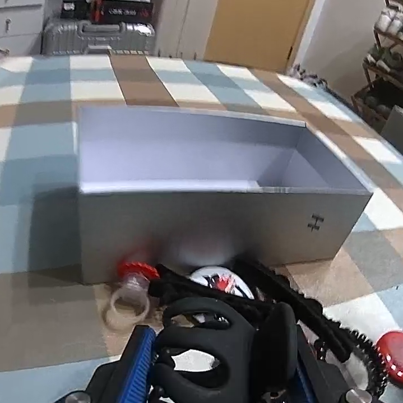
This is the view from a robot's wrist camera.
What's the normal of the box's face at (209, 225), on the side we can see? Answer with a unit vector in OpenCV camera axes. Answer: x=0.28, y=0.62, z=-0.73
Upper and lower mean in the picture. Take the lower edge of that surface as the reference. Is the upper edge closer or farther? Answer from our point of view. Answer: closer
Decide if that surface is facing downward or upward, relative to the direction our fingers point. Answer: down
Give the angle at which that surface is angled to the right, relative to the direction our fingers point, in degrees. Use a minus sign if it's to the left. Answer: 21
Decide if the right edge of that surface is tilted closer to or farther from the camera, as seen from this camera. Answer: farther
